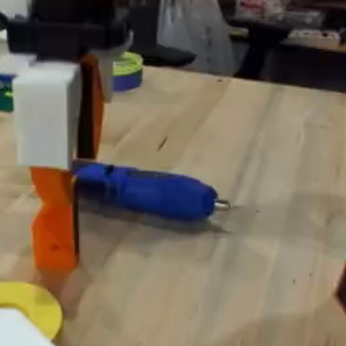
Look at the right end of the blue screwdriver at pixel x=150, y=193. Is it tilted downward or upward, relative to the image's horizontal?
downward
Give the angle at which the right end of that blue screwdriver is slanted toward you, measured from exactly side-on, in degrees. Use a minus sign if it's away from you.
15
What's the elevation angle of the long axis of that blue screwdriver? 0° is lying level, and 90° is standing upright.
0 degrees
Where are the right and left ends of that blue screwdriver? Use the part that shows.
x=228, y=209 and x=72, y=176
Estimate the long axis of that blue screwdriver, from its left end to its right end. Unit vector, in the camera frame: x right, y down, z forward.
[0.96, 0.20, -0.21]
